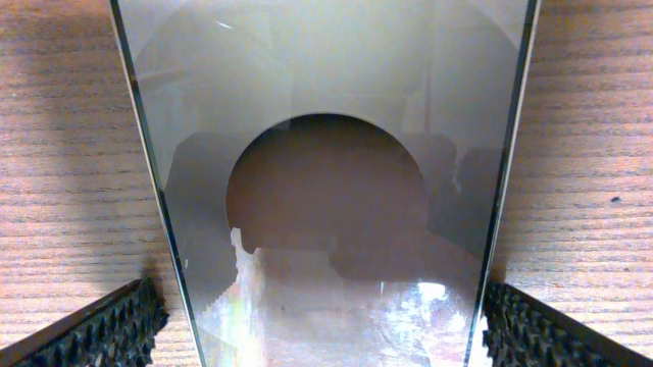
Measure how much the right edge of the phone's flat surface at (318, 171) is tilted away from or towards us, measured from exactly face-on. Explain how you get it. Normal (right, down, forward): x=-0.02, y=0.37, z=-0.93
Result: Towards us by 3°.
